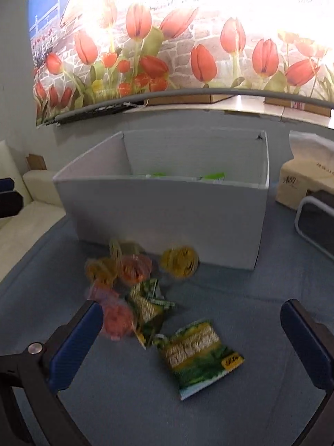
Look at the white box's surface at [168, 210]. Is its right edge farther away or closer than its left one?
Closer

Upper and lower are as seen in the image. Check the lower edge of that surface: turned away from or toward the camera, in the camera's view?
Away from the camera

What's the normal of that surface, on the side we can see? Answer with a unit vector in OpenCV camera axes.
[-0.35, 0.63, -0.70]

